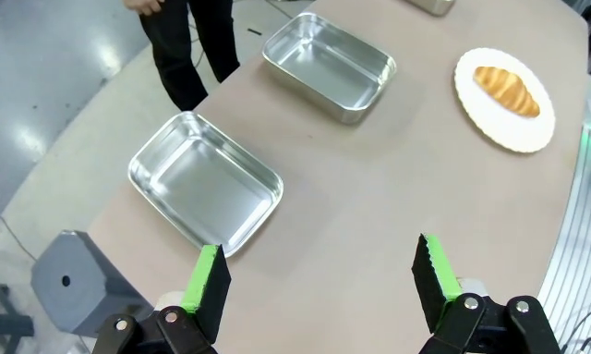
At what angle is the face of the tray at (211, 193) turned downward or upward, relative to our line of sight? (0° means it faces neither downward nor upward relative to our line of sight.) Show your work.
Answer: Normal (right, down, forward): (0.04, -0.34, -0.94)
Result: 17° upward.
